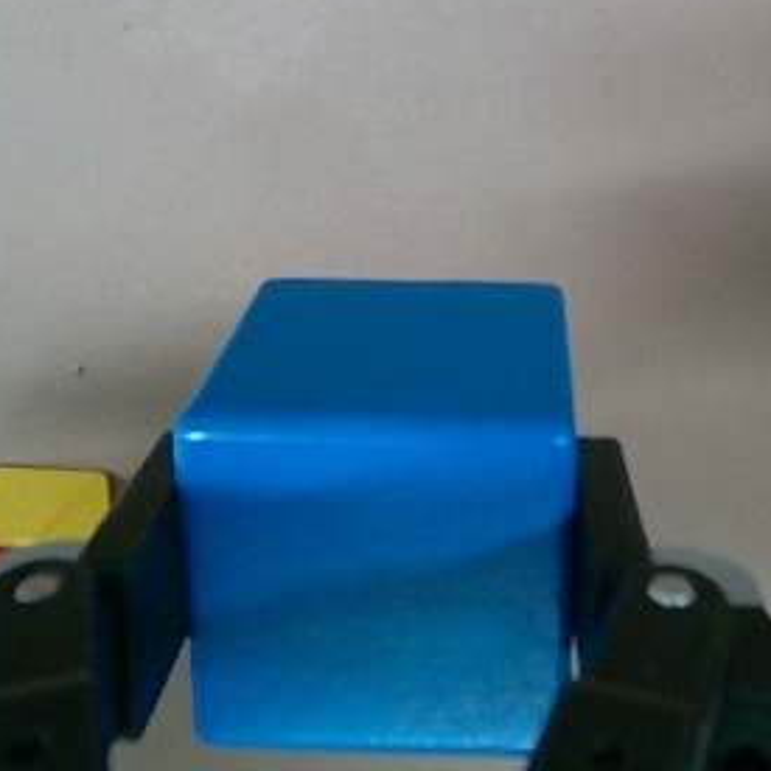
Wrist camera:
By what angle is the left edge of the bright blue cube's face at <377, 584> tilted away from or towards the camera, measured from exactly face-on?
away from the camera by 8 degrees

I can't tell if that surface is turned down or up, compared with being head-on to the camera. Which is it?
down

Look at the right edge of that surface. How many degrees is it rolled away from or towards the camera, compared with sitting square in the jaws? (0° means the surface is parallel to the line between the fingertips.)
towards the camera by 3 degrees

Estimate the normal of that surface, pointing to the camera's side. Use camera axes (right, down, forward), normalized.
[-0.12, 0.36, -0.93]

